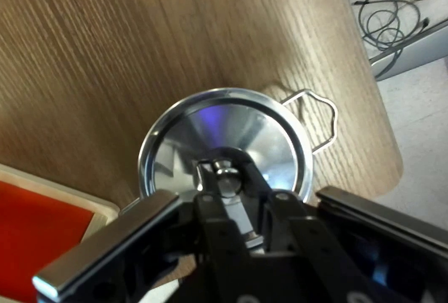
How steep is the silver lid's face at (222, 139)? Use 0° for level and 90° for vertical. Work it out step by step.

Normal (right, down, forward): x=0.13, y=0.25, z=-0.96
Up: x=0.13, y=0.28, z=-0.95
Result: 2 degrees

